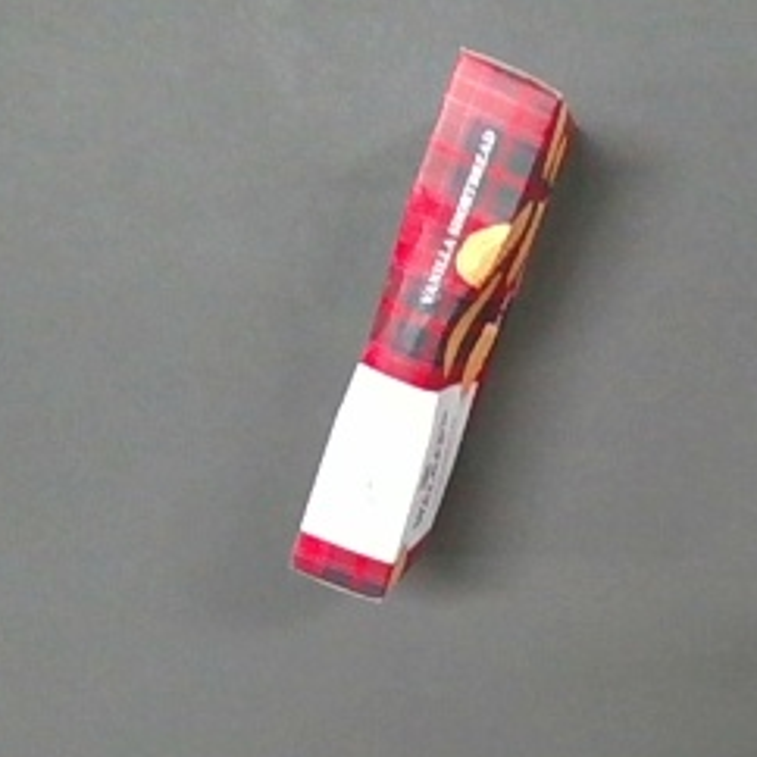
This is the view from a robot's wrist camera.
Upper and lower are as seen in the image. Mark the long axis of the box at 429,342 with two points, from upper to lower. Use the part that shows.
515,70 and 350,591
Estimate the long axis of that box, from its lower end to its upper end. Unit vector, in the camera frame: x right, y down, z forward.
x=0.31, y=-0.94, z=-0.12
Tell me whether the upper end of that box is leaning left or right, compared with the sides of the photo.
right
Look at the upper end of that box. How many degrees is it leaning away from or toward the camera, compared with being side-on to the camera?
5° toward
